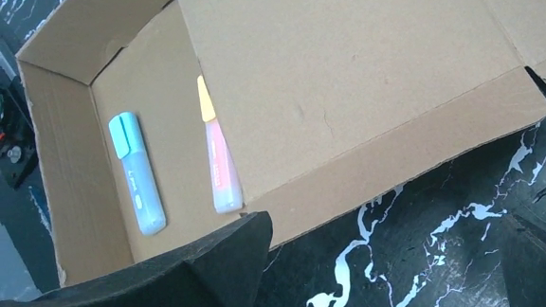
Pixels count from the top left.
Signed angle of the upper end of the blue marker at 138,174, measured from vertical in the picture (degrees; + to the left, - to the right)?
18

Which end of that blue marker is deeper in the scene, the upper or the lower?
upper

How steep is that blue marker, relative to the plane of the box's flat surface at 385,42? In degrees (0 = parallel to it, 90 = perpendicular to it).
3 degrees

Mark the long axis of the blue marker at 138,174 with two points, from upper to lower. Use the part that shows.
118,113 and 157,232

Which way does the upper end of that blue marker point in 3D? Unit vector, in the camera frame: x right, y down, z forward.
[-0.34, -0.84, 0.41]

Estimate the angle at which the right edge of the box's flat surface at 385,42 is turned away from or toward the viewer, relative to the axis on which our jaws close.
toward by 12 degrees

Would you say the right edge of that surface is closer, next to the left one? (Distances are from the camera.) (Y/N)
Y

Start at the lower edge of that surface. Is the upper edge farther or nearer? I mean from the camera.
farther

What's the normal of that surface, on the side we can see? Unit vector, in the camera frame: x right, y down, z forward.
[-0.47, -0.29, -0.84]

